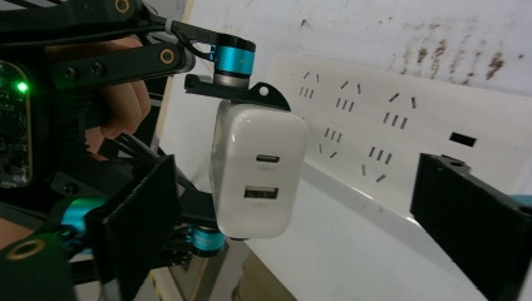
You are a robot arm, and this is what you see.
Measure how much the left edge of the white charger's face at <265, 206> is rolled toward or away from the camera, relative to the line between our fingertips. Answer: Toward by 3 degrees
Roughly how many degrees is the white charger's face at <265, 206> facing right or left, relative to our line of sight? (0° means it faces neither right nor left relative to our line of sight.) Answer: Right by 4 degrees
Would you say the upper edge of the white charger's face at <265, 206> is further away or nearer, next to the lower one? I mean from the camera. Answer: Nearer
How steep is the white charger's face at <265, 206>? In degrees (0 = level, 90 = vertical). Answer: 60 degrees
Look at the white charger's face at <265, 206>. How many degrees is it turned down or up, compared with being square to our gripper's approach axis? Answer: Down by 11 degrees
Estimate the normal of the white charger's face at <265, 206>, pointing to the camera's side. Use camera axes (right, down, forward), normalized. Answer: x=0.06, y=0.48, z=-0.88
